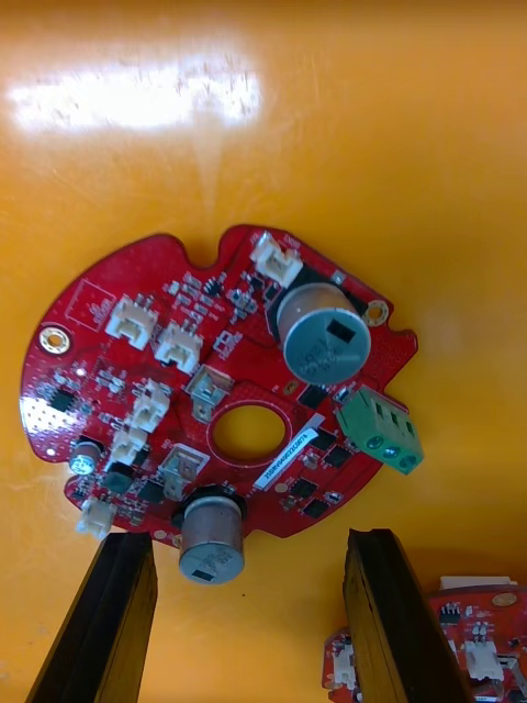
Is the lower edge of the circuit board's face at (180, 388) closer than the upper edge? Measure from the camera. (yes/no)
No
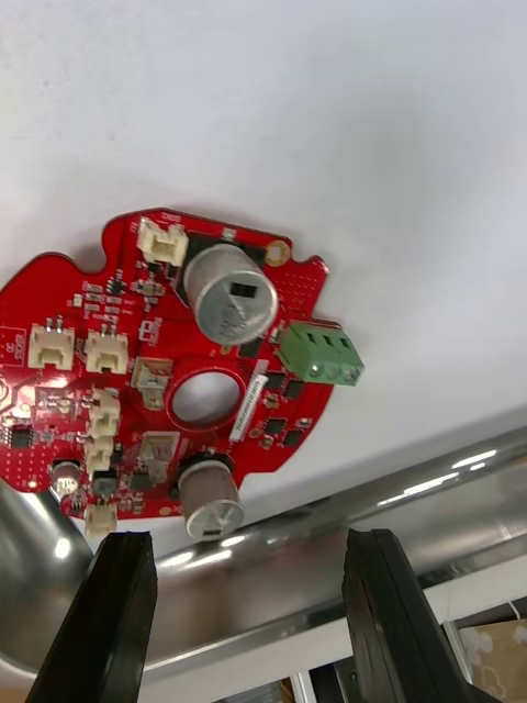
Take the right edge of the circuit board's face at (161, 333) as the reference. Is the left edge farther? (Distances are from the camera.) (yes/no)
No
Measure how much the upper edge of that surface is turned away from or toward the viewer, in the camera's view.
Toward by 28°
